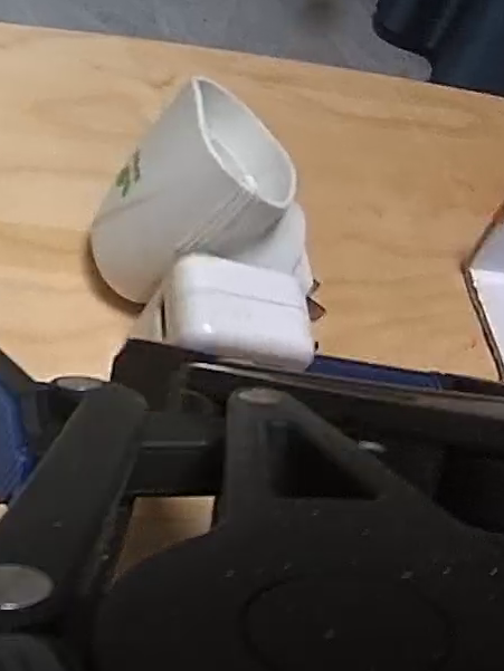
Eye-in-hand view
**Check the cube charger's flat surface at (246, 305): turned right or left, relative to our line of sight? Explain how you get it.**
Normal (right, down, forward): x=0.44, y=-0.49, z=-0.75
Result: Right.

